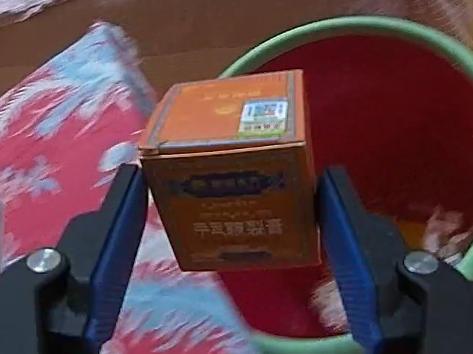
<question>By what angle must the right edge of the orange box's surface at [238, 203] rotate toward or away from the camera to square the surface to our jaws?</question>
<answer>Turn it away from the camera by 7°.</answer>
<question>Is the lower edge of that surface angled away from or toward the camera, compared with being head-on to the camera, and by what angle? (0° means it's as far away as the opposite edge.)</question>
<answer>Away from the camera by 41°.</answer>
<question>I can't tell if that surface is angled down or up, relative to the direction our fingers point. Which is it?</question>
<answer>Down.</answer>
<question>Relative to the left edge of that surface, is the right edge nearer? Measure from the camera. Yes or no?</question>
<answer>Yes.</answer>
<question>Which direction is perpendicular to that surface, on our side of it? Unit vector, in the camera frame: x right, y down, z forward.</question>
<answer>[-0.11, 0.60, -0.79]</answer>
